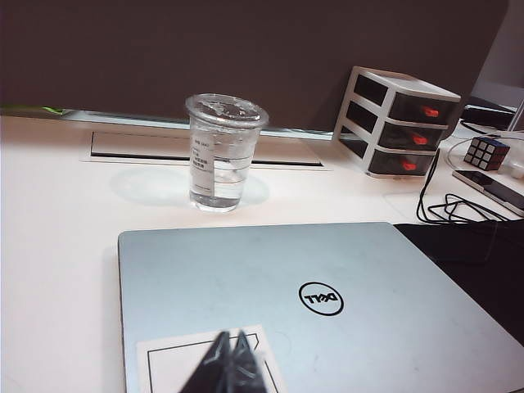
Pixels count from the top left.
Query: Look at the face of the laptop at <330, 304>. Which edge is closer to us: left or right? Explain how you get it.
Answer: Normal (right, down, forward): [0.20, -0.86, -0.46]
Result: the left edge
